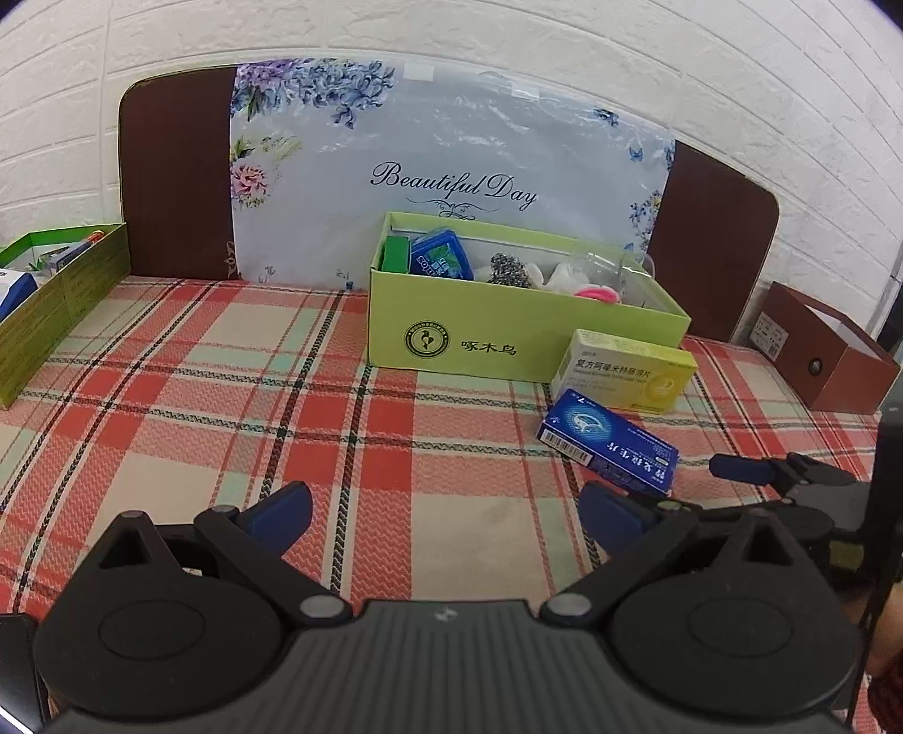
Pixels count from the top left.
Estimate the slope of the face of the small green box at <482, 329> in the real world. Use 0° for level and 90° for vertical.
89°
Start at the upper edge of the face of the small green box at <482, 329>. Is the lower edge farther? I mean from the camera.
yes
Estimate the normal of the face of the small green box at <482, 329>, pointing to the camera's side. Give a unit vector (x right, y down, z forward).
x=0.04, y=0.62, z=-0.79
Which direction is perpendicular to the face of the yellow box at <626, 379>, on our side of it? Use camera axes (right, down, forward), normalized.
x=-0.01, y=0.64, z=-0.77
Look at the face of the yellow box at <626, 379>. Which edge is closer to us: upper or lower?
upper
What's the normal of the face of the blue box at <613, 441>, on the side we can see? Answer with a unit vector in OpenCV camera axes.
x=0.17, y=-0.79, z=-0.59
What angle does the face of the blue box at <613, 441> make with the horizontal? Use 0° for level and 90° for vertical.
0°
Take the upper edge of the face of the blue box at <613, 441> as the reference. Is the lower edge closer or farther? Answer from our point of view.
closer
